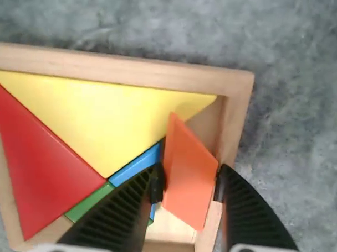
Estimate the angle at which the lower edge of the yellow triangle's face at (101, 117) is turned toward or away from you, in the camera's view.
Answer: 28 degrees away from me
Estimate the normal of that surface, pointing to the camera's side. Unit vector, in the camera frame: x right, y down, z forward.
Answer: (-0.06, 0.47, -0.88)
